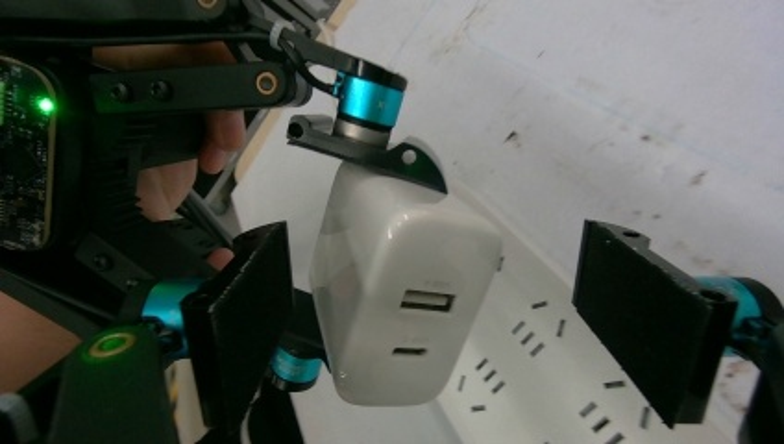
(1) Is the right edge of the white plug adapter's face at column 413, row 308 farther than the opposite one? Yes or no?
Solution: Yes
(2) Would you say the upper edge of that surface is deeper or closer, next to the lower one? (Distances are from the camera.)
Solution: Closer
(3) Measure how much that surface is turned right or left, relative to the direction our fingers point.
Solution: 10° right
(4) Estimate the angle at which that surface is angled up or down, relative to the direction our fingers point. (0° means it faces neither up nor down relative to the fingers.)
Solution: 3° down
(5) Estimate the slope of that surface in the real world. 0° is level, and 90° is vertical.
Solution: 66°
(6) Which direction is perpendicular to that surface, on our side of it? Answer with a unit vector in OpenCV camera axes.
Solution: x=0.17, y=0.35, z=-0.92
